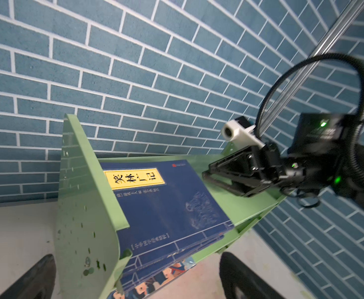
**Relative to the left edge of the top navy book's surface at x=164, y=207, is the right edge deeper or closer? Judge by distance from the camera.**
deeper

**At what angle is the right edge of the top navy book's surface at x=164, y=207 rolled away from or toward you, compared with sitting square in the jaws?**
19 degrees away

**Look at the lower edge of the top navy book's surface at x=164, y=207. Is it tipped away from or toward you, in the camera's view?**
toward

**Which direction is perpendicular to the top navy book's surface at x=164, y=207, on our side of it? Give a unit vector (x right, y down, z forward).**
[0.48, -0.73, -0.49]

